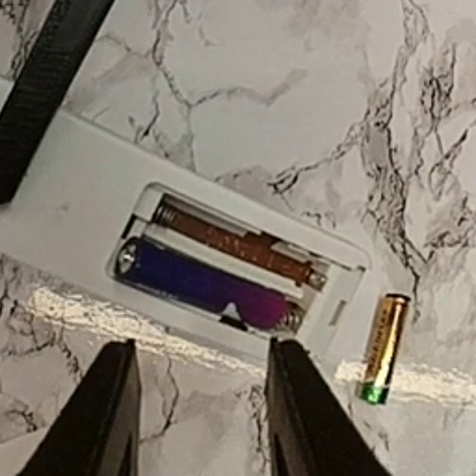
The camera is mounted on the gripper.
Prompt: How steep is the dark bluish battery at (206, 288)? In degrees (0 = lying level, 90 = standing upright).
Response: 35 degrees

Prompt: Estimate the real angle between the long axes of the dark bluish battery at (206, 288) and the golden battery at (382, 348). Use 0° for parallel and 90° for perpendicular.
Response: 89 degrees

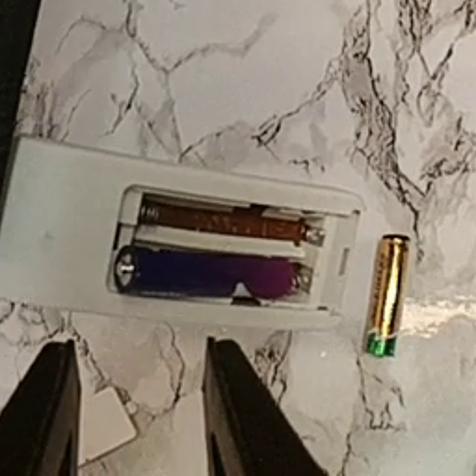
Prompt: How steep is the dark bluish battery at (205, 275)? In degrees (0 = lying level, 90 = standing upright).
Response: 48 degrees

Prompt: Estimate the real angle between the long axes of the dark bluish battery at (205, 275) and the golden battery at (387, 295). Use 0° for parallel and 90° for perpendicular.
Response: 84 degrees

